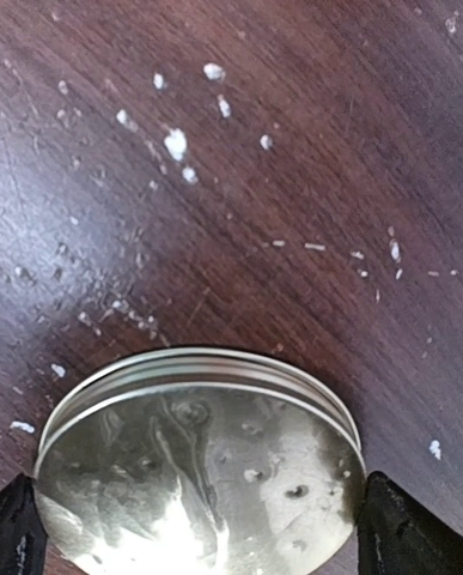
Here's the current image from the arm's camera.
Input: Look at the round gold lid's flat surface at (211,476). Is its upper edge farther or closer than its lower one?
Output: closer
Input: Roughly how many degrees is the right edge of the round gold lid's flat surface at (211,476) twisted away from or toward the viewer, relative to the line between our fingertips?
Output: away by 2°
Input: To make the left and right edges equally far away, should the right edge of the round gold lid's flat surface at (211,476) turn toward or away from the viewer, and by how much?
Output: turn it toward the viewer by 5°
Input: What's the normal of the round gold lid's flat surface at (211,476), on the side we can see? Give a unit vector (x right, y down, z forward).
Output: x=0.12, y=0.22, z=-0.97
